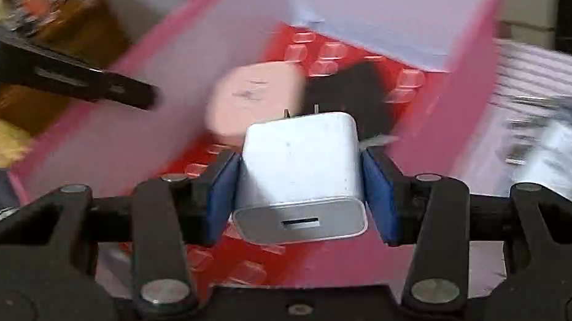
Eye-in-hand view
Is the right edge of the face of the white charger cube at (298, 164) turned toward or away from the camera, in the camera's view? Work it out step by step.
Normal (right, down, forward): x=-0.22, y=-0.61, z=-0.76
Result: toward
